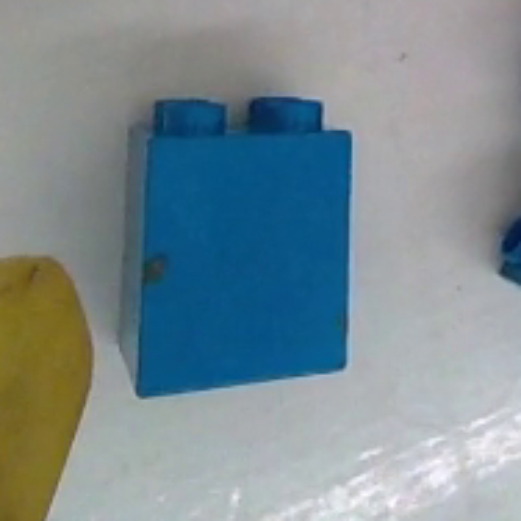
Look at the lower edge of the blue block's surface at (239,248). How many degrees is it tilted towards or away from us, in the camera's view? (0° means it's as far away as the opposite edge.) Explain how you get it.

Normal (right, down, forward): [0.19, 0.17, -0.97]
Result: Away from us by 9°.

